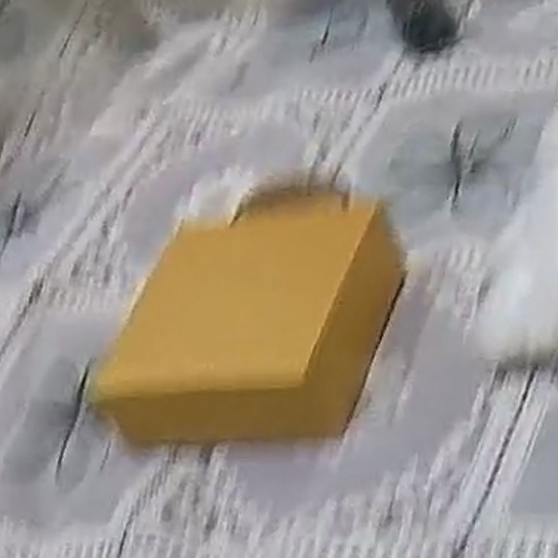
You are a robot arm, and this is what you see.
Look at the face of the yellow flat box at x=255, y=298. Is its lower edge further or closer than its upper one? Closer.
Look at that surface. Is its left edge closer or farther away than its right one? Farther away.
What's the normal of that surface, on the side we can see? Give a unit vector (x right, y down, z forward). (-0.37, -0.71, -0.59)
